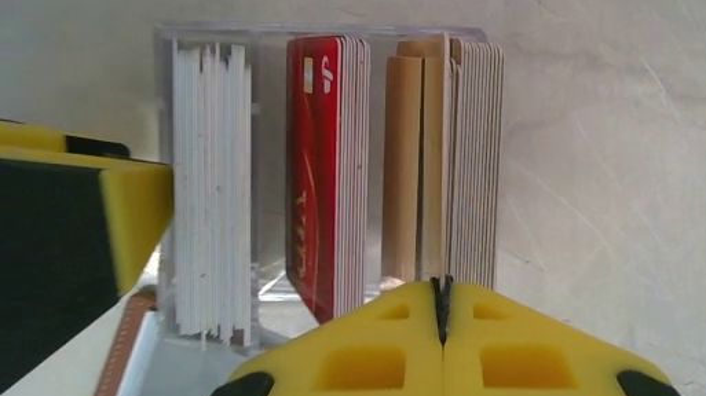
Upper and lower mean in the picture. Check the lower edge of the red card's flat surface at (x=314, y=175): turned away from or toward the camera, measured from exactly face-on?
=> Away.
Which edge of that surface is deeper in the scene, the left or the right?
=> Left.
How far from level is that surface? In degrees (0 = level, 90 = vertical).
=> 56°.
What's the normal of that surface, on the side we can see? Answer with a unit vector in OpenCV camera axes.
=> (-0.91, 0.10, -0.41)
